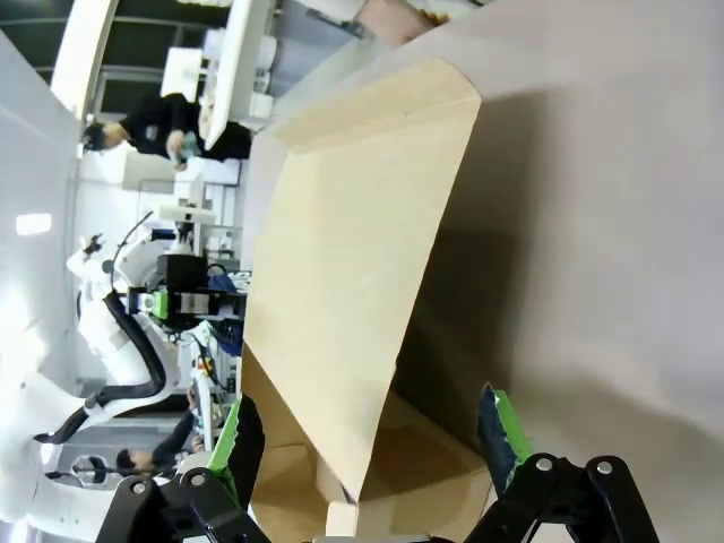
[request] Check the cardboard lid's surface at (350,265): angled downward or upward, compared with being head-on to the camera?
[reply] Upward.
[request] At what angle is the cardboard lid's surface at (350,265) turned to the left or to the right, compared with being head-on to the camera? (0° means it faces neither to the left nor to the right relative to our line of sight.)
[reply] To the left by 61 degrees.
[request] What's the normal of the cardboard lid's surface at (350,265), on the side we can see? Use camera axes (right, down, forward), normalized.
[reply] x=-0.84, y=-0.21, z=-0.49
